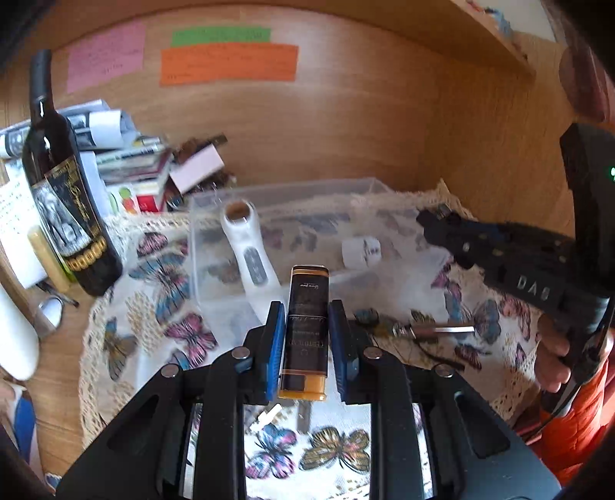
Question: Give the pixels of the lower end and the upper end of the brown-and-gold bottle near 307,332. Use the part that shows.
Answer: 302,400 and 311,265

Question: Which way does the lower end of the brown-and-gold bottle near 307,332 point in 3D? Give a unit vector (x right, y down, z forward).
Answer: x=-0.06, y=0.65, z=-0.76

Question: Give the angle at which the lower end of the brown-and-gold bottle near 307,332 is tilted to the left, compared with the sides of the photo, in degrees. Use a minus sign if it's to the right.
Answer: 4

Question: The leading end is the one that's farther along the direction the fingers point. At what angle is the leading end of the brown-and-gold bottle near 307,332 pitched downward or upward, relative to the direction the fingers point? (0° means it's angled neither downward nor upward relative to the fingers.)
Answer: 25 degrees upward

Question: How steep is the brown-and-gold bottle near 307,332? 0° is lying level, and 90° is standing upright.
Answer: 0 degrees

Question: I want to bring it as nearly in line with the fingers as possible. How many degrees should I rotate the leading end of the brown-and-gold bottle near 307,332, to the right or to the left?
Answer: Turn it 4 degrees to the left

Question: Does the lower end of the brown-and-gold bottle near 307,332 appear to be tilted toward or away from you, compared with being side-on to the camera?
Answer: Toward me

